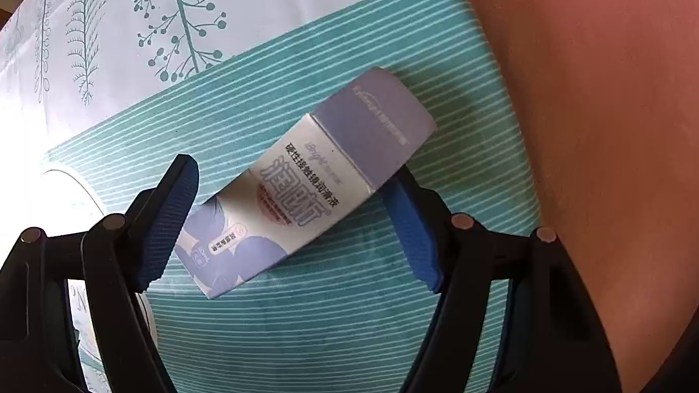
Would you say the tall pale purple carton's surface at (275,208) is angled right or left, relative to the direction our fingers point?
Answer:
left
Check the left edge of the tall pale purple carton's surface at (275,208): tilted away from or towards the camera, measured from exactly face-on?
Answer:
away from the camera
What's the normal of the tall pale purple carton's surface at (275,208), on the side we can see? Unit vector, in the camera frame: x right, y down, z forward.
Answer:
(-0.15, 0.17, -0.97)
